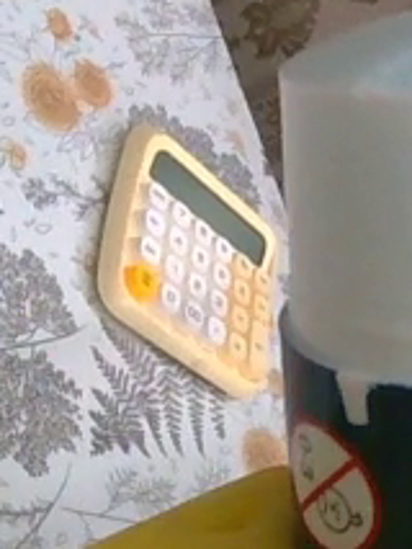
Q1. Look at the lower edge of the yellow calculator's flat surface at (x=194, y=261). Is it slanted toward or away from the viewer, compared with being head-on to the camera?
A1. Toward

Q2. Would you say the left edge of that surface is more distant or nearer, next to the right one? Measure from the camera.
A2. Nearer

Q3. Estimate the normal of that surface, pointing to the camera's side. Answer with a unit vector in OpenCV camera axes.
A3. [0.76, -0.34, -0.55]

